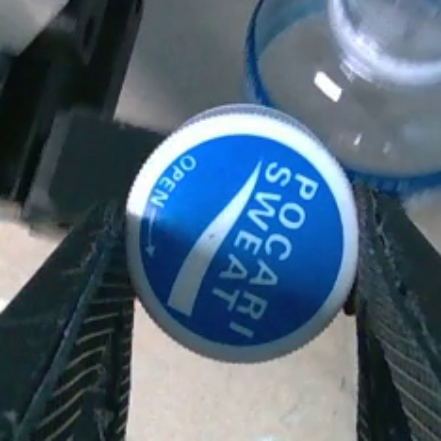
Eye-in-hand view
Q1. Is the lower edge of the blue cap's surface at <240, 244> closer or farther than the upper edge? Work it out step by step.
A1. Normal (right, down, forward): [-0.03, 0.15, -0.99]
Result: farther

